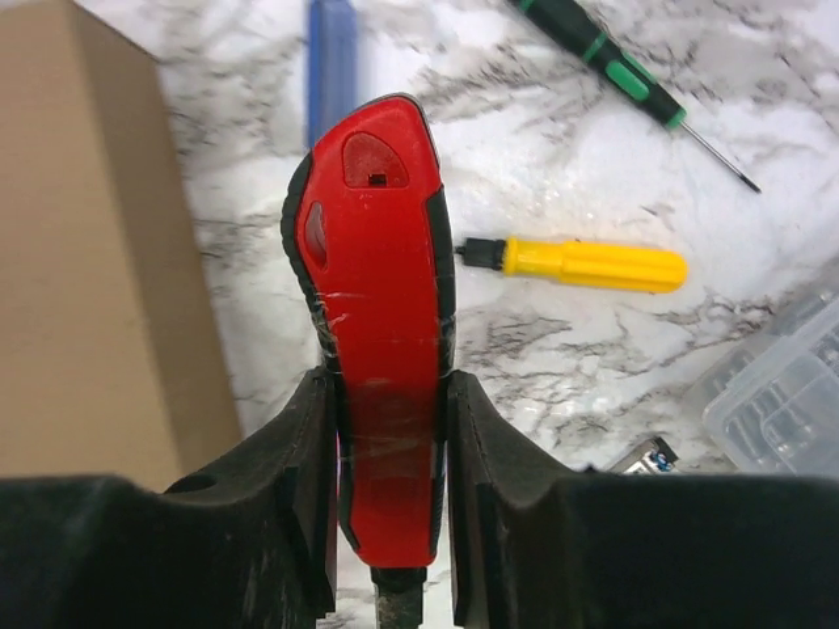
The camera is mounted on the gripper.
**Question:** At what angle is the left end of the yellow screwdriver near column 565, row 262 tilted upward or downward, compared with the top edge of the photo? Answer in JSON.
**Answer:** {"direction": "up", "degrees": 6}

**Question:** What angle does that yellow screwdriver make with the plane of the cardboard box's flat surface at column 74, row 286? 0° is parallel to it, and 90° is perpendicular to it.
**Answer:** 0 deg.

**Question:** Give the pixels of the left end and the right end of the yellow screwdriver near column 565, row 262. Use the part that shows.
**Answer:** column 455, row 249 and column 686, row 275

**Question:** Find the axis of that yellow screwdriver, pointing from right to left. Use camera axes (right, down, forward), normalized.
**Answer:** (-0.99, -0.11, 0.03)

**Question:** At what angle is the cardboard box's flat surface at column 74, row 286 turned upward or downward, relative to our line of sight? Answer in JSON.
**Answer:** {"direction": "down", "degrees": 4}

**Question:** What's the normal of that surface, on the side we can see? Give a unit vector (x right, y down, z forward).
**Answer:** (-0.04, 0.09, -0.99)

